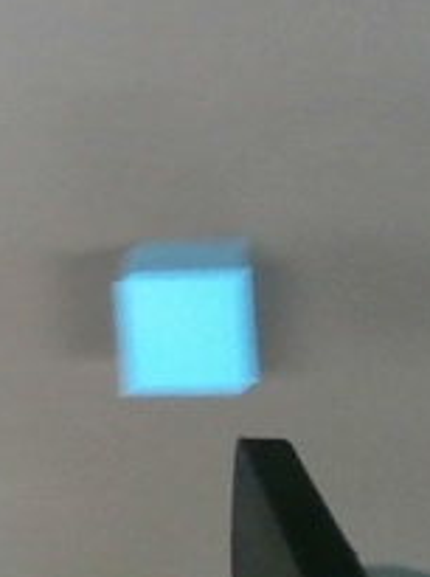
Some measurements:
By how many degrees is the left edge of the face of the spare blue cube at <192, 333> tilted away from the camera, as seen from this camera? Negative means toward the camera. 1
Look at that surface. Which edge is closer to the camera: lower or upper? the upper edge
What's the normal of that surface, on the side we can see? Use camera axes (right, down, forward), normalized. x=0.00, y=0.29, z=-0.96
